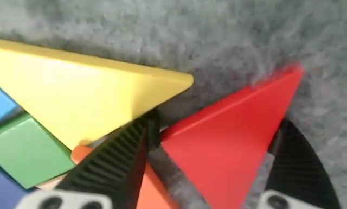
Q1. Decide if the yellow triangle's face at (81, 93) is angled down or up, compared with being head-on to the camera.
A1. down

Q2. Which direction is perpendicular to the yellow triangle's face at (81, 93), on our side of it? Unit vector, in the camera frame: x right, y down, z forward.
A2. (-0.02, 0.59, -0.81)

